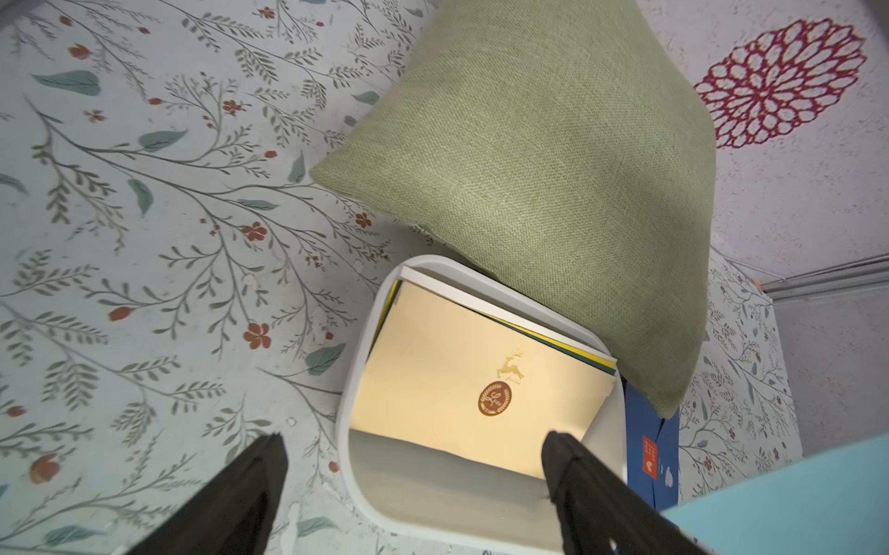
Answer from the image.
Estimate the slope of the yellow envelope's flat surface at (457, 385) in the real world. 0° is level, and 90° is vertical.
32 degrees

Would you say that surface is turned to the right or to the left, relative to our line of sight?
To the right

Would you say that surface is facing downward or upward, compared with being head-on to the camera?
Downward

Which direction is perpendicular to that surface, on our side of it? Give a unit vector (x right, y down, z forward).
x=0.28, y=0.23, z=-0.93

